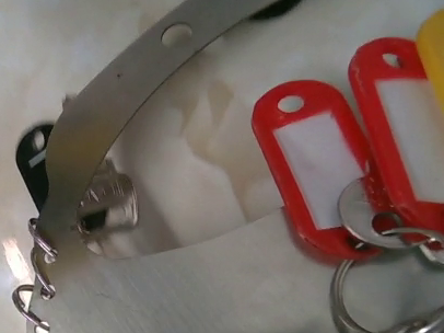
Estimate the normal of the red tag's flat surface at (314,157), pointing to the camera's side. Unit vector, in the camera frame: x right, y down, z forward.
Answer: (-0.08, -0.44, -0.89)
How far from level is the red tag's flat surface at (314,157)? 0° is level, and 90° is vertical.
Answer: 11°
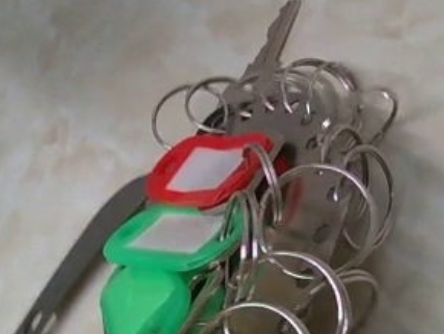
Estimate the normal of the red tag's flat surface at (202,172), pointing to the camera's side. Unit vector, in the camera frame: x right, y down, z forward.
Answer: (-0.55, -0.67, -0.49)
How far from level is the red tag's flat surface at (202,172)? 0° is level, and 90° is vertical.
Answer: 11°
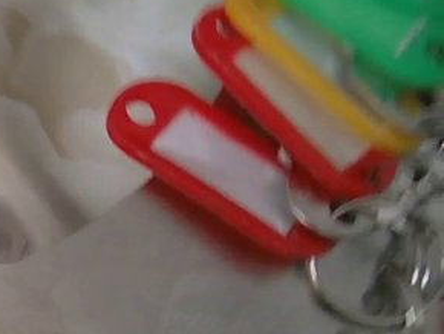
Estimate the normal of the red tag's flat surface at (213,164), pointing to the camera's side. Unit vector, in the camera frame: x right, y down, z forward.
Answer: (0.35, -0.43, -0.83)
